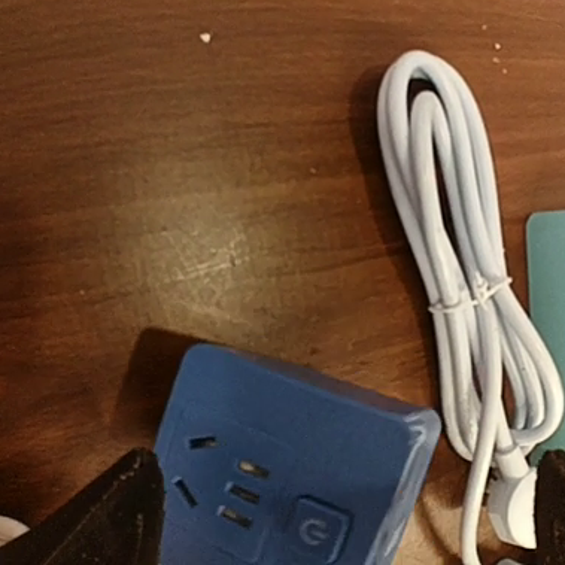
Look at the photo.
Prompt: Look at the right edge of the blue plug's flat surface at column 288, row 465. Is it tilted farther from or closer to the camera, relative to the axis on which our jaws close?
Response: closer to the camera

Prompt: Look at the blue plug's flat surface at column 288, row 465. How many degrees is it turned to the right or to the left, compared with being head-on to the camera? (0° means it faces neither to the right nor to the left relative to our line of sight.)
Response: to the left by 24°

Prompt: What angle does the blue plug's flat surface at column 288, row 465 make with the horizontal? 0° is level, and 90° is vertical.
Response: 47°

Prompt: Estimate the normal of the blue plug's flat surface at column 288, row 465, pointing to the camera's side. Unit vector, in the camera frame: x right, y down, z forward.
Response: x=-0.41, y=-0.21, z=-0.89

